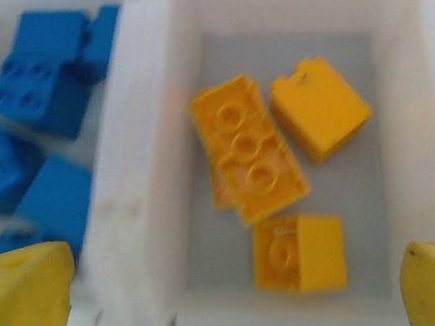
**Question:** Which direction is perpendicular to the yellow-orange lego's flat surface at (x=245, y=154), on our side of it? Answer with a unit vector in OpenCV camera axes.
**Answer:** (-0.14, -0.22, -0.96)

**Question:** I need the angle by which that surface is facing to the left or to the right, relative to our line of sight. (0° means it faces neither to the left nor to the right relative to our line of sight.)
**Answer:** 5° to the left

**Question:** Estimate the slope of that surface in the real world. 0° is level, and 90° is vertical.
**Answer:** 1°

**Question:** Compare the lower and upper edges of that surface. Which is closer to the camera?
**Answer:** the lower edge

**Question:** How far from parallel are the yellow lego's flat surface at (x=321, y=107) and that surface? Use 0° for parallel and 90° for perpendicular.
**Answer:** 2°

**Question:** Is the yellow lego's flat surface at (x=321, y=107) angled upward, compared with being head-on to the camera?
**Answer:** yes

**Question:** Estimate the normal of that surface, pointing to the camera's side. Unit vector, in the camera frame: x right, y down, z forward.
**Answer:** (-0.10, -0.23, -0.97)

